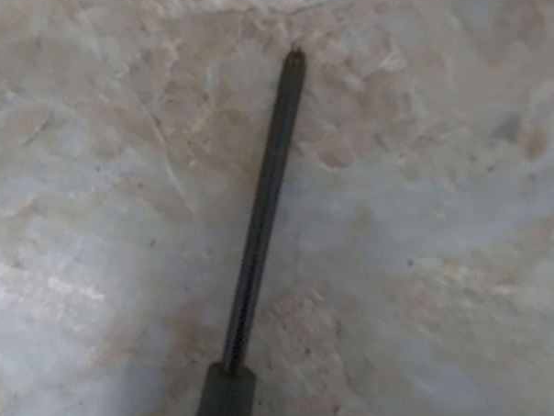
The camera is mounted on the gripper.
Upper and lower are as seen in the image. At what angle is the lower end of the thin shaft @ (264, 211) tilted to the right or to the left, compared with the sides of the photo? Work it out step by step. Ends: lower (228, 376); upper (298, 49)
Result: Left by 12 deg
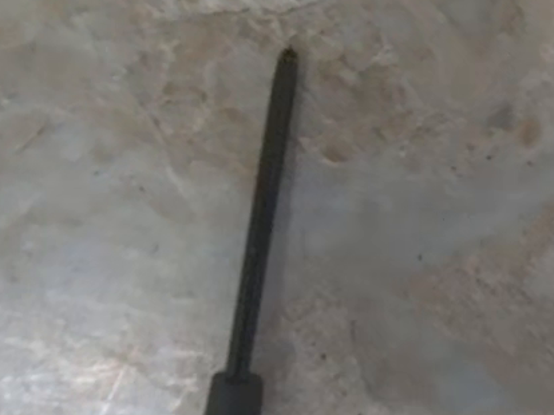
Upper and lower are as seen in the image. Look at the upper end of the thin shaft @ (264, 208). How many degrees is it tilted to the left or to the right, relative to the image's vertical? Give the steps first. Ends: upper (291, 48); lower (235, 375)
Result: Right by 10 deg
